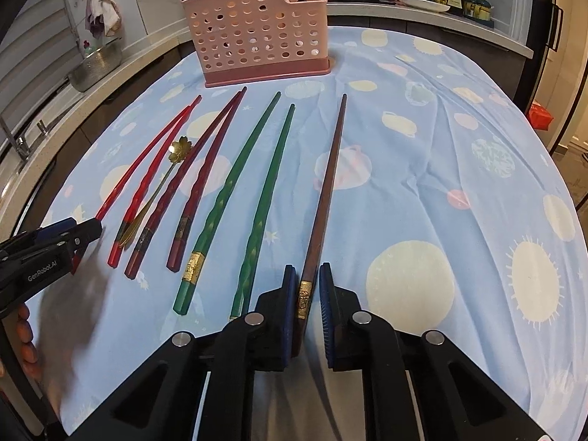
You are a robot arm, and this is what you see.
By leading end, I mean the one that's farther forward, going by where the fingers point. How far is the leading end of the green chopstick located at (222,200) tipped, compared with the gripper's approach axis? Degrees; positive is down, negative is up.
-41

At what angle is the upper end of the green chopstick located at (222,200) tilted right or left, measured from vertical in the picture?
Right by 25 deg

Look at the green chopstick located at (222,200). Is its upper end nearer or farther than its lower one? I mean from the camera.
Farther

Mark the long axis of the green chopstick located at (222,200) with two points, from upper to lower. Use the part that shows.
(280,92) and (178,314)

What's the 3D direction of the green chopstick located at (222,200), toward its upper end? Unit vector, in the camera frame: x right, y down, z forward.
(0.20, -0.83, 0.53)

